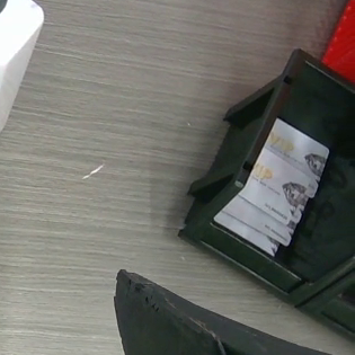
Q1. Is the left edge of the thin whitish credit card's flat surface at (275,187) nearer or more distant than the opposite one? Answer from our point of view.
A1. Nearer.

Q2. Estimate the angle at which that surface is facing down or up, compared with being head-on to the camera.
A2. 16 deg up.

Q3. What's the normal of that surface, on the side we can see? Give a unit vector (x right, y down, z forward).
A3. (0.47, -0.24, -0.85)

